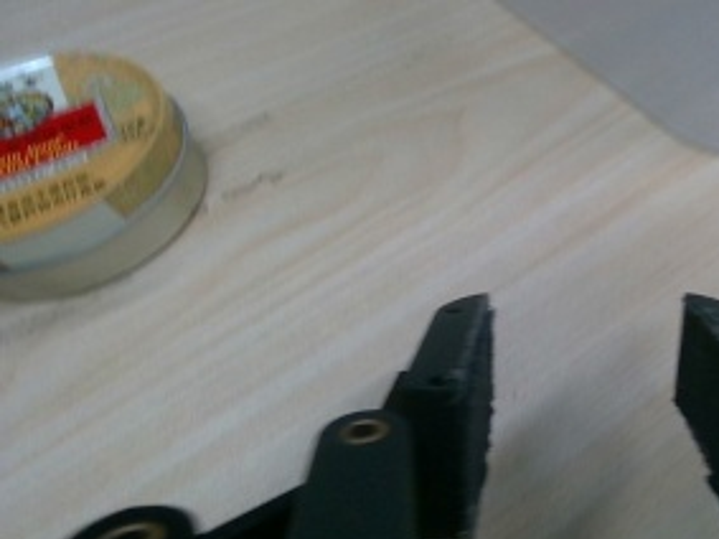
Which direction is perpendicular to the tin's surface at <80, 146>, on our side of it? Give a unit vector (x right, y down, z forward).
x=-0.26, y=-0.56, z=-0.79
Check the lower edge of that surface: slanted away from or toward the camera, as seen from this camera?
Toward the camera.
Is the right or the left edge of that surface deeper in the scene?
The left edge.
